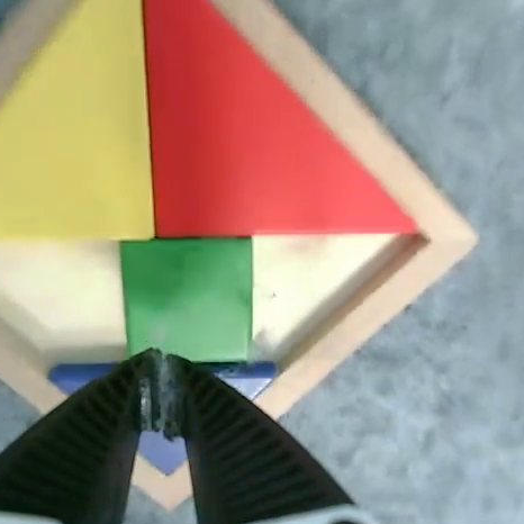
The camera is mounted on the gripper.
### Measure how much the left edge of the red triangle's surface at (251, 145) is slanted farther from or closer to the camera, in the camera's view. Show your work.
Normal (right, down, forward): [0.13, 0.29, -0.95]
Result: 6° closer to the camera.

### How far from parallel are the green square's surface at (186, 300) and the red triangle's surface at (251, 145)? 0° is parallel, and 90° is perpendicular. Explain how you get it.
Normal (right, down, forward): [0.08, 0.26, -0.96]
Other normal: [0.13, 0.29, -0.95]
Result: 3°.

